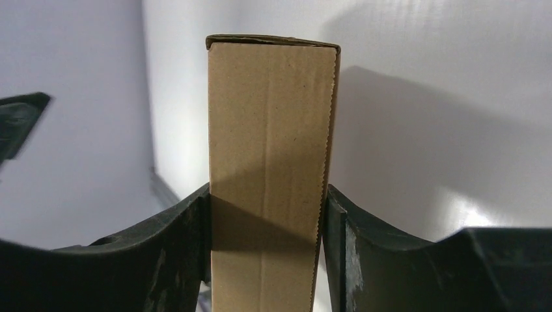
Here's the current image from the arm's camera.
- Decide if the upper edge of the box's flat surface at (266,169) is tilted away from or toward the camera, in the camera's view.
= Toward
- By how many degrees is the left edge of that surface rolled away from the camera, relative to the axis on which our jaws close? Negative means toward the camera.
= 6
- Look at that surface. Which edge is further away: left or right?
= Left
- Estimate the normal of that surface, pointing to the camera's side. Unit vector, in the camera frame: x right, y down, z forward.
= [-0.13, 0.25, -0.96]
